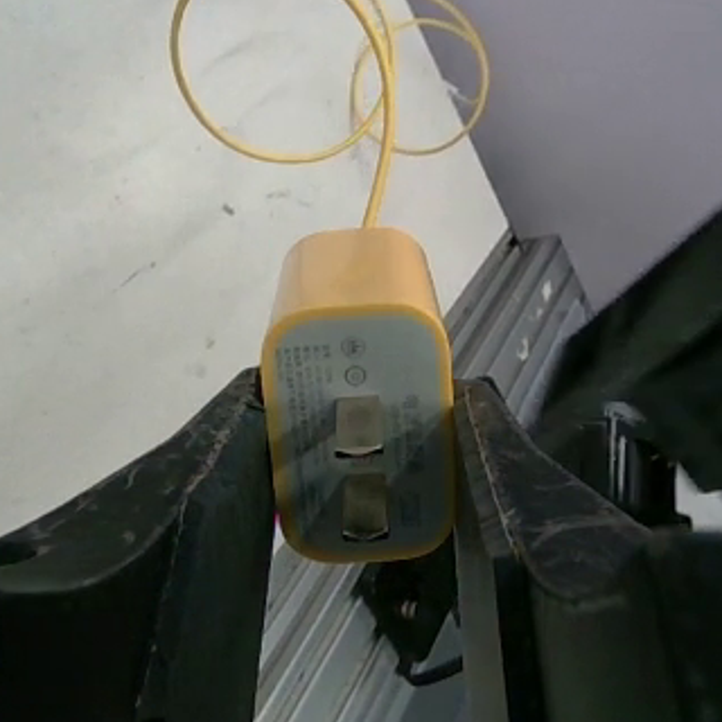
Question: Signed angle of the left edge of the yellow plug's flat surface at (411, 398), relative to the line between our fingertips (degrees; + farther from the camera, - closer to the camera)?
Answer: -3

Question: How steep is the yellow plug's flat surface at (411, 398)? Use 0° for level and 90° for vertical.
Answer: 58°

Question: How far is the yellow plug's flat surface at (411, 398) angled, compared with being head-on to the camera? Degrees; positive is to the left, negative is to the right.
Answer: -3

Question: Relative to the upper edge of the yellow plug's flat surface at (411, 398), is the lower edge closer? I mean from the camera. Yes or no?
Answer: No

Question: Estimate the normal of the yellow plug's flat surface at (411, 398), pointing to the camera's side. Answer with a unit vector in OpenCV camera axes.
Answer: (-0.01, 0.31, -0.95)

